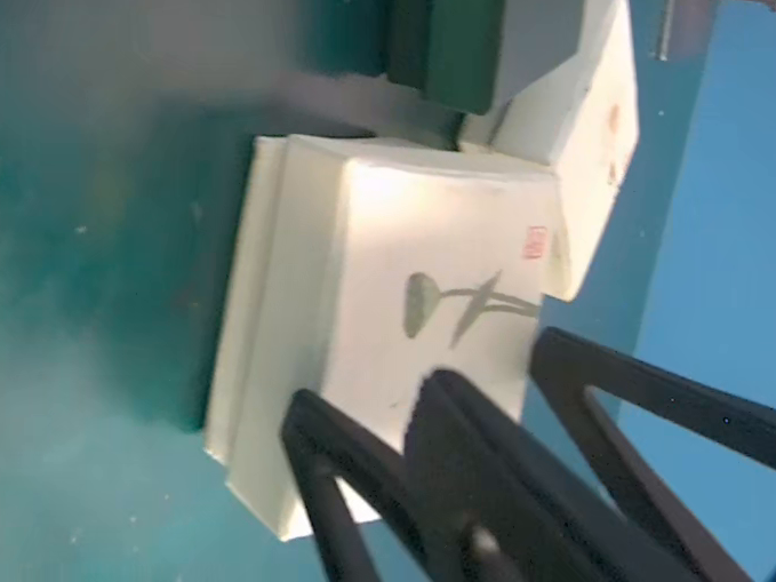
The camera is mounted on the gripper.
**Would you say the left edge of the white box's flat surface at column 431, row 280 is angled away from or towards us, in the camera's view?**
towards us

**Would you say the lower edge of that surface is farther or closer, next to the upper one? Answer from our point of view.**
farther

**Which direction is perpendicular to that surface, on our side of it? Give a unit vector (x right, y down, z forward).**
[0.74, 0.33, -0.59]

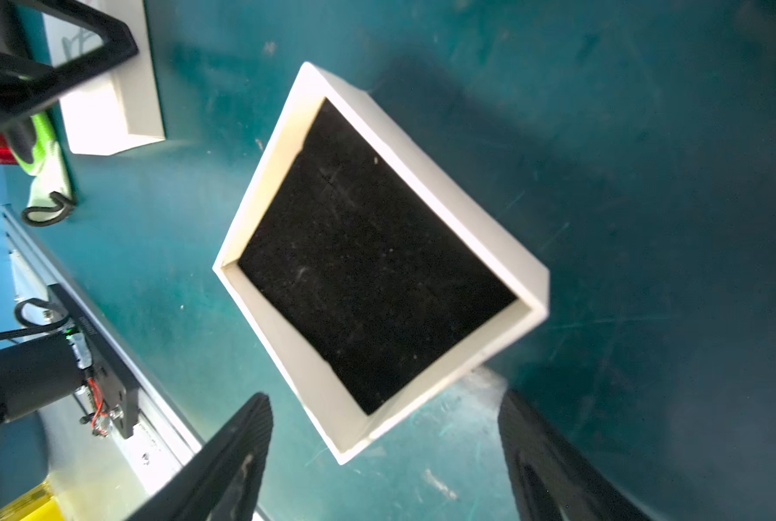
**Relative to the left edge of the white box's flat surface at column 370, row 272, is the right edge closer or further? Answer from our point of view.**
closer

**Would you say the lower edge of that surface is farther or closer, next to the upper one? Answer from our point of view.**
farther

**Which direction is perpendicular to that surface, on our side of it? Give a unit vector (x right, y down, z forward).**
[-0.39, 0.21, -0.90]

